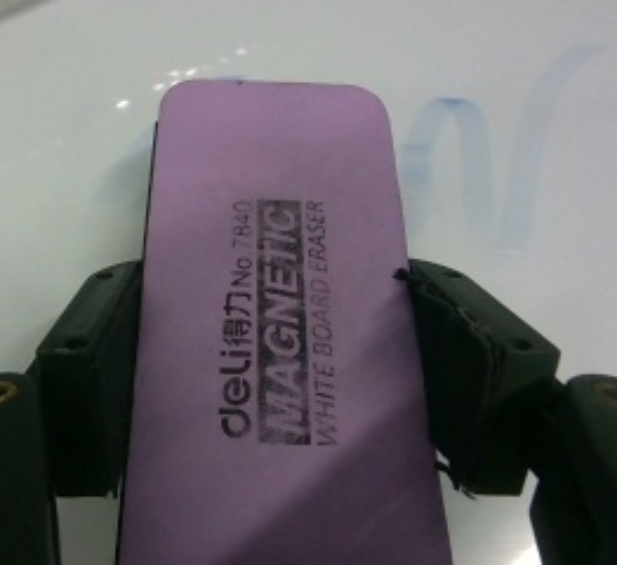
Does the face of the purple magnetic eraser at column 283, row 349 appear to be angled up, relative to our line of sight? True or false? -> true
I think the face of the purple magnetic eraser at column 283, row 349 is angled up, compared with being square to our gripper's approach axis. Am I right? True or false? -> true
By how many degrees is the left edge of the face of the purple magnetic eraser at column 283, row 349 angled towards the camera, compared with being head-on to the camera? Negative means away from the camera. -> 10
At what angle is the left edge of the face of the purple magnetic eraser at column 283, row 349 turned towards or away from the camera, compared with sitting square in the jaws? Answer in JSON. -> {"direction": "towards", "degrees": 3}
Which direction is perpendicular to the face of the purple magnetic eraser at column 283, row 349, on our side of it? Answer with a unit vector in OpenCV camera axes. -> (0.21, -0.37, -0.91)
